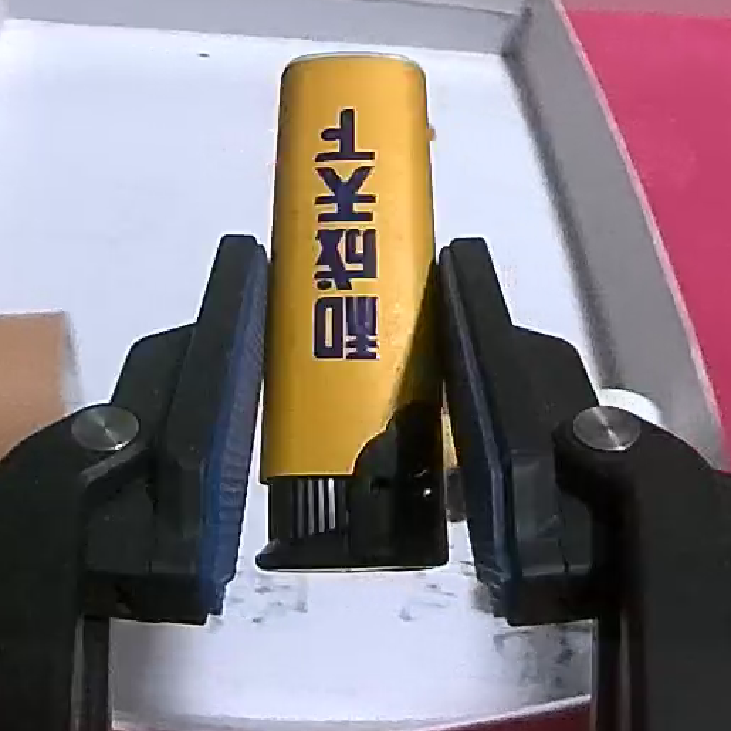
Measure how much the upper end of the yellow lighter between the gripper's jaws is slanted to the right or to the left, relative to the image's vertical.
0 deg
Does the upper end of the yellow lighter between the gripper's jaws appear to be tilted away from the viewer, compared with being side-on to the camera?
Yes
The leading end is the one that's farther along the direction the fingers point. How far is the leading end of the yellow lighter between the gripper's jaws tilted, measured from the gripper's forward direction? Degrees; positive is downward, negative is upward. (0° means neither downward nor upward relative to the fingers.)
-40
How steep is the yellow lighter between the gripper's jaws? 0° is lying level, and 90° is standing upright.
20 deg
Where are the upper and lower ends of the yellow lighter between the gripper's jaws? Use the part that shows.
(354, 54) and (350, 570)
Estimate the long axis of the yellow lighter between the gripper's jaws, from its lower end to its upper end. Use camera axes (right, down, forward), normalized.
x=0.00, y=-0.97, z=0.26
